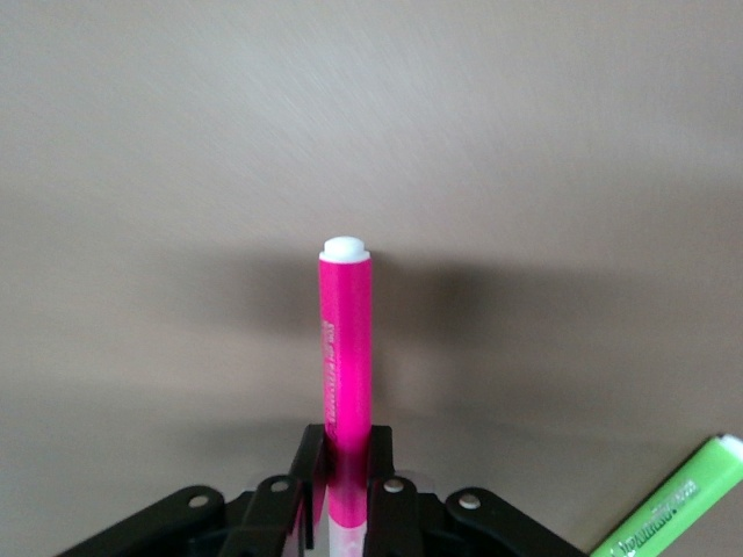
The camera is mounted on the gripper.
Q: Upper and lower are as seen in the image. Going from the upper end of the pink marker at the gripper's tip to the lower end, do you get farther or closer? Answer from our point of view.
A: farther
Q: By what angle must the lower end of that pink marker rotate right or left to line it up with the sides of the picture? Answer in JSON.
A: {"turn": "left", "degrees": 1}
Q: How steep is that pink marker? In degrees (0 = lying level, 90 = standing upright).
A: 3 deg
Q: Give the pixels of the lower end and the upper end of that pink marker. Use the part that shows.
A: (349, 556) and (344, 237)
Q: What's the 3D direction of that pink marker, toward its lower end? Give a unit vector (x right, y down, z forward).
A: x=0.00, y=0.96, z=0.26
